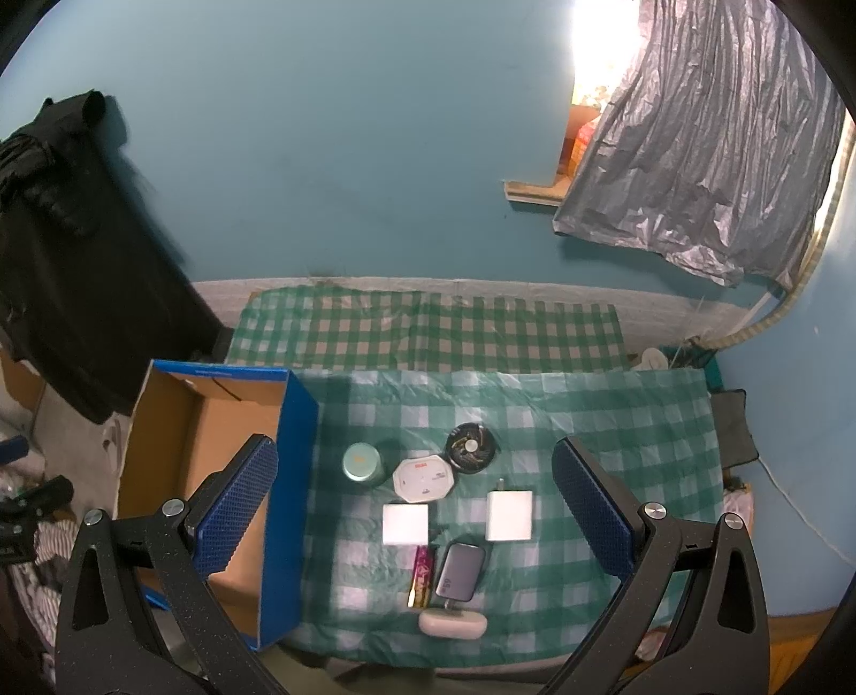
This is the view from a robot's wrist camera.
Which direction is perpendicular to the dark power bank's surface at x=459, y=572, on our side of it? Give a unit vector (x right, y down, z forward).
x=-0.02, y=-0.49, z=-0.87
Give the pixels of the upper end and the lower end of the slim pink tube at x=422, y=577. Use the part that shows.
x=426, y=546 and x=417, y=609
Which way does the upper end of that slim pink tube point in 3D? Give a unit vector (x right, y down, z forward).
x=0.10, y=-0.86, z=0.50
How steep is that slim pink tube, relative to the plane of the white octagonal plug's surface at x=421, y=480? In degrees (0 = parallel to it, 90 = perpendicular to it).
0°.
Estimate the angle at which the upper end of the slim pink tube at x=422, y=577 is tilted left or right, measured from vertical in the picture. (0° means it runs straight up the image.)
Right by 7°.
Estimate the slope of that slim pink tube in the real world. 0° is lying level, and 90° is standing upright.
1°.
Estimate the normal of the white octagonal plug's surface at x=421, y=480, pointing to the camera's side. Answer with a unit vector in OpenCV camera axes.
x=0.00, y=-0.51, z=-0.86
